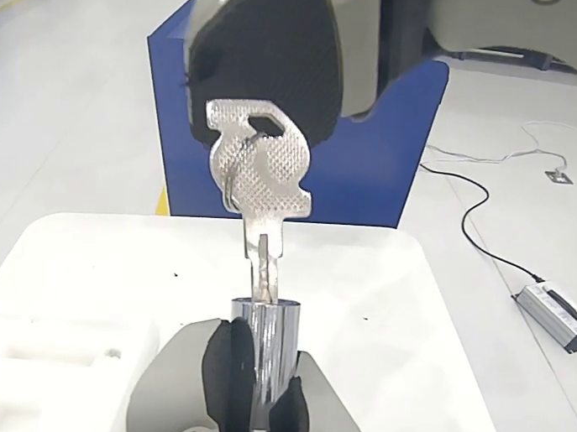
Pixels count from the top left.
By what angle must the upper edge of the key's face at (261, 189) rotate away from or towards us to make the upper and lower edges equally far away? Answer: Turn it towards us by 6 deg.
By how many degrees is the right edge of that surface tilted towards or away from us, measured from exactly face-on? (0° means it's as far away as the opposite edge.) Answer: Away from us by 9 deg.
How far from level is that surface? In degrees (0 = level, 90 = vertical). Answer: 57 deg.
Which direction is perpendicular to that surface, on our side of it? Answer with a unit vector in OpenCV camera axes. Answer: (0.21, -0.04, -0.98)
